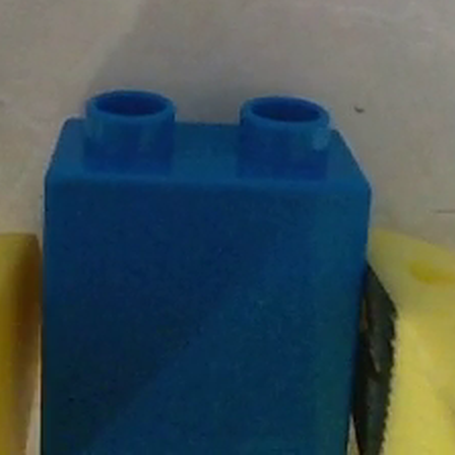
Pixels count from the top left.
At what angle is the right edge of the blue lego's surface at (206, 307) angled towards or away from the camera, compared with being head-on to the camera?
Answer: 2 degrees away from the camera
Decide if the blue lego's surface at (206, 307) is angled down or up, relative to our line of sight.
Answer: down
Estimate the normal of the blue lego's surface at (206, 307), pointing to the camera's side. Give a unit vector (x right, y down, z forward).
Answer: [0.05, 0.43, -0.90]
